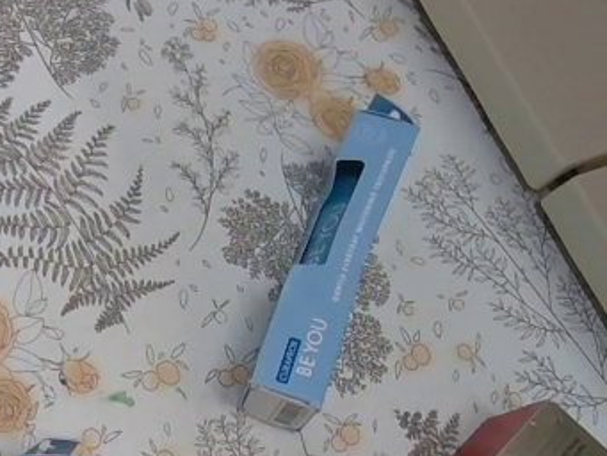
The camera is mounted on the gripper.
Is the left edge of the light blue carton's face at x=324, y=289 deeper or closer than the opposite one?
Closer
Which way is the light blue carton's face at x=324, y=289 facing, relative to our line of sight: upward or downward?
Up
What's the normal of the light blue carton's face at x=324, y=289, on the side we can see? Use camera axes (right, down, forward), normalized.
x=0.23, y=-0.52, z=-0.82
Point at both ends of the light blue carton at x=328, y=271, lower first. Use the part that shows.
x=273, y=424 and x=389, y=98
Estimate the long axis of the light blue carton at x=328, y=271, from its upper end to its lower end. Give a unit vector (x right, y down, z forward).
x=-0.25, y=0.76, z=-0.60
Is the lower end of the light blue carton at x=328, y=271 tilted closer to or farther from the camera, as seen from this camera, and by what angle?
Closer by 36 deg
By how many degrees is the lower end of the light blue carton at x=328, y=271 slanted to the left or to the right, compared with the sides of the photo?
Left by 20 deg
